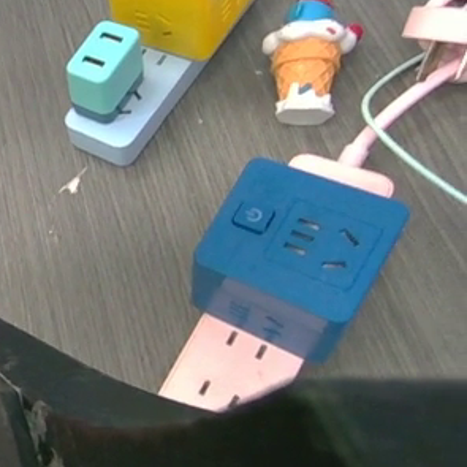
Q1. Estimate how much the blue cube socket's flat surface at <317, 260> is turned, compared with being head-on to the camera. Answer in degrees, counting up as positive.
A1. 23

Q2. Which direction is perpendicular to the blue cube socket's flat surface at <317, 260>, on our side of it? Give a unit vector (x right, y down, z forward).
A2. x=0.05, y=-0.42, z=-0.91

